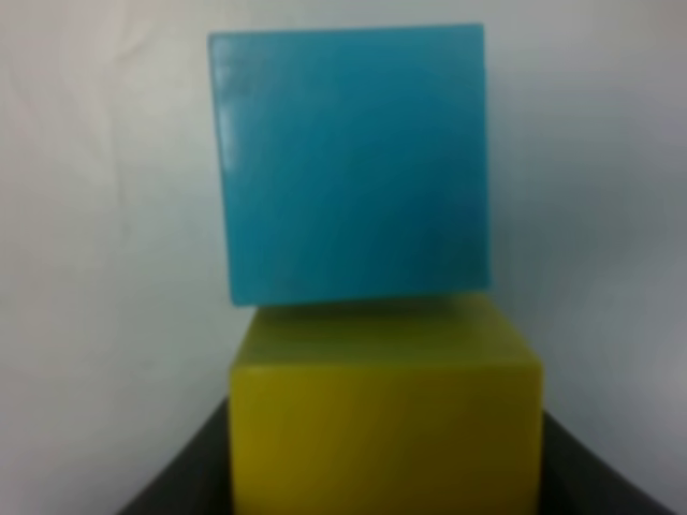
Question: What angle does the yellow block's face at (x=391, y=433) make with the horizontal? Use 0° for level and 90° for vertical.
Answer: 4°

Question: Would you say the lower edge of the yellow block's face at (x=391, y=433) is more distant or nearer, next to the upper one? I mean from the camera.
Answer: more distant

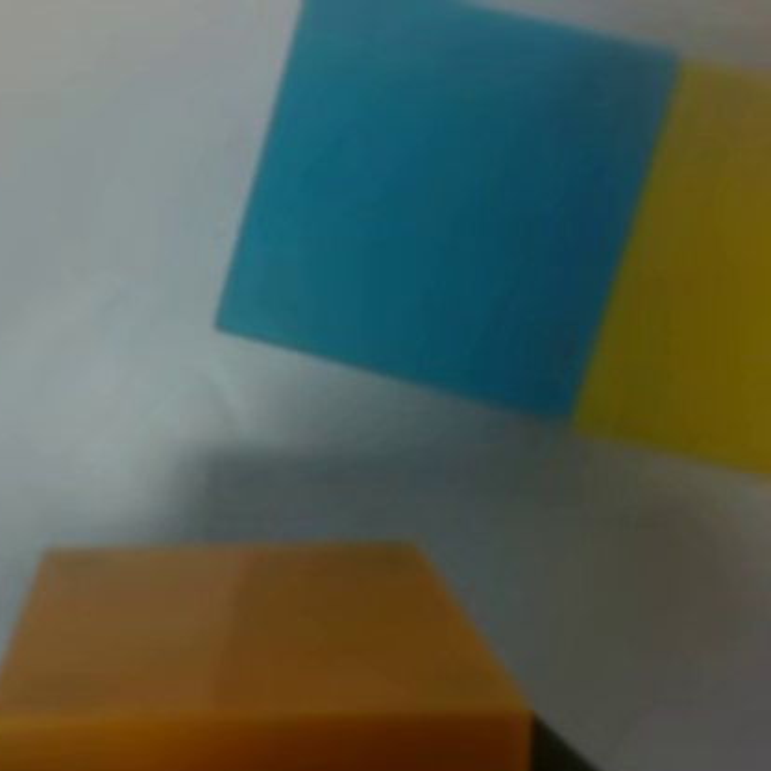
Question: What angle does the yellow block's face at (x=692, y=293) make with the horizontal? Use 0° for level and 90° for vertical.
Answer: 3°

